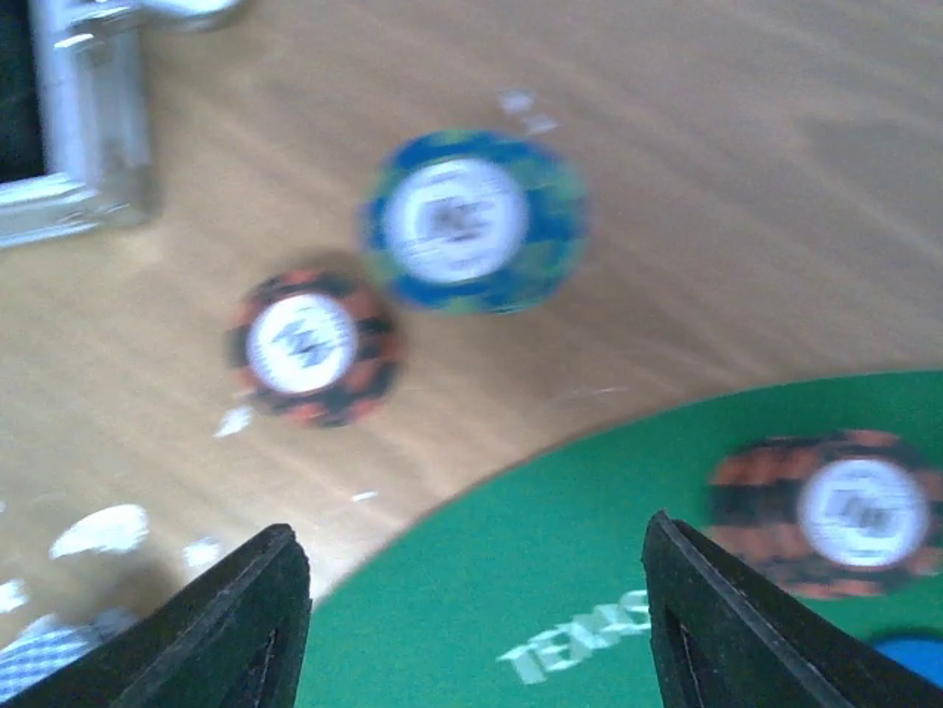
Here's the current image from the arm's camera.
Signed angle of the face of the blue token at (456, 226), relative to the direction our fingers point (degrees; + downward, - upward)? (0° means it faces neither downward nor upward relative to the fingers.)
-29
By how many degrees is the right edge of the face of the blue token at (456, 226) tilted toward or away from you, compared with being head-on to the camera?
6 degrees toward.
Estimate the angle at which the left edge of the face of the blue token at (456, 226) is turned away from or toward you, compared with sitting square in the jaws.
4 degrees away.
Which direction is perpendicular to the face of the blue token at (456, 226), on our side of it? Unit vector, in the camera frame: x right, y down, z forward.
[-0.08, -0.05, -1.00]
